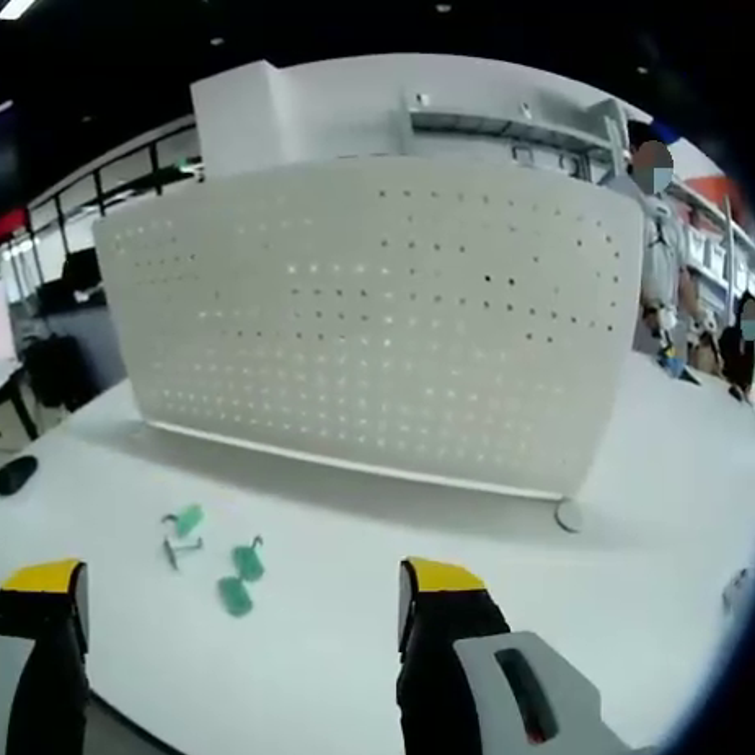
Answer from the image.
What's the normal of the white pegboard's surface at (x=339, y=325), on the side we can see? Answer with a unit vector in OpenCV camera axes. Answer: [-0.16, 0.42, -0.89]
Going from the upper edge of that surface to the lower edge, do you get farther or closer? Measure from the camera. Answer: farther
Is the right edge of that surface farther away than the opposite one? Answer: nope
